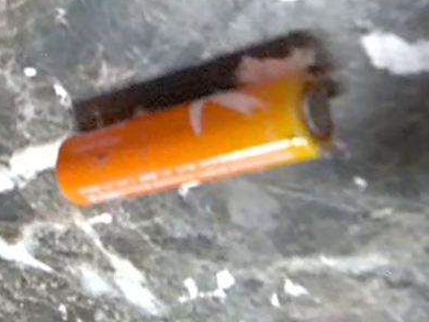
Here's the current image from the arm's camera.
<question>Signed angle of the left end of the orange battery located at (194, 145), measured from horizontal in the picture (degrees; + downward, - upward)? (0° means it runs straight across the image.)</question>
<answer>15</answer>
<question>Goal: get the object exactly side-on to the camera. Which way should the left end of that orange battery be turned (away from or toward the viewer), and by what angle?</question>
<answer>Turn it 27 degrees toward the viewer</answer>
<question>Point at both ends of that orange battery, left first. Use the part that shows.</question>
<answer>(58, 180) and (334, 108)</answer>
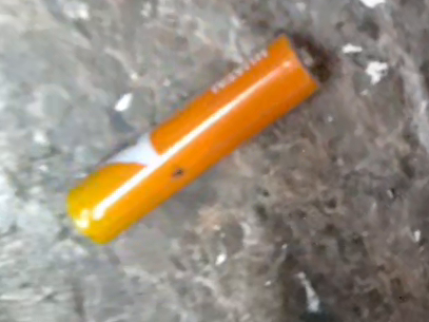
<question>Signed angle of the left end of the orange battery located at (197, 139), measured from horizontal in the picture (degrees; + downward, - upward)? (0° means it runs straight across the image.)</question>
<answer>36</answer>
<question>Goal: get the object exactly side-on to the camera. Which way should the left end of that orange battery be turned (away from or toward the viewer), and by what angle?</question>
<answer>Turn it 15 degrees toward the viewer</answer>
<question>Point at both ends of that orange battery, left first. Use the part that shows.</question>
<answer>(75, 226) and (306, 61)</answer>
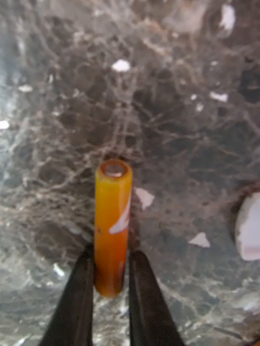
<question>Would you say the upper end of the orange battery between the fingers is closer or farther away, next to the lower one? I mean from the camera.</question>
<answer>Closer</answer>
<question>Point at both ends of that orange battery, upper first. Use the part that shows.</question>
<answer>(115, 159) and (110, 296)</answer>
